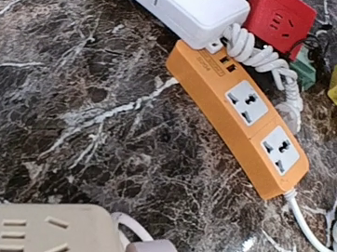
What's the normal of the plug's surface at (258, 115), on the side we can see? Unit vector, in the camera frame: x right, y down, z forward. x=0.33, y=-0.39, z=-0.86
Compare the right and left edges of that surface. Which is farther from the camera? Right.
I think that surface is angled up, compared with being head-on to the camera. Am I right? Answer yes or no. Yes.
